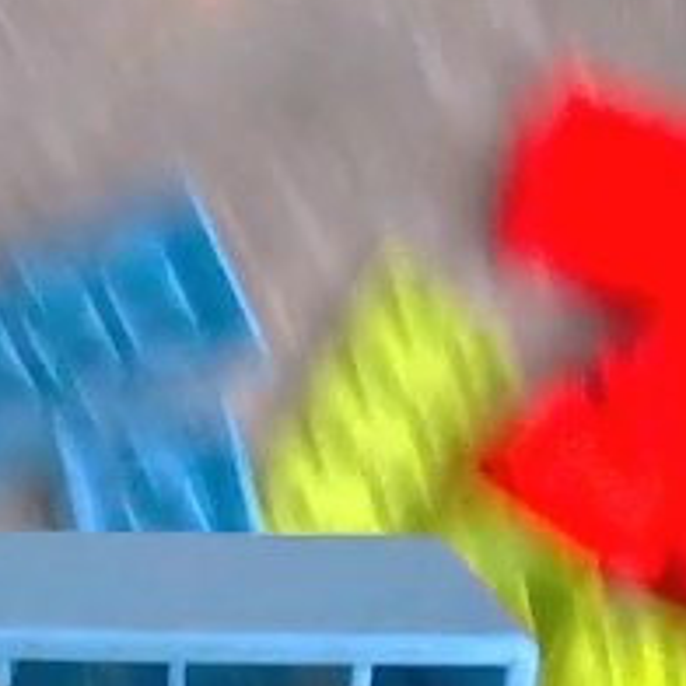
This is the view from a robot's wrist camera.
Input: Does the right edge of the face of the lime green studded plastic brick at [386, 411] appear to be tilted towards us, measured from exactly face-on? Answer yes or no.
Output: no
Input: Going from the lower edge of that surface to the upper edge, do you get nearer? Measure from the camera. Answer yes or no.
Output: no
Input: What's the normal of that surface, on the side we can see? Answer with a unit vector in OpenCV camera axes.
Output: (0.38, -0.29, -0.88)
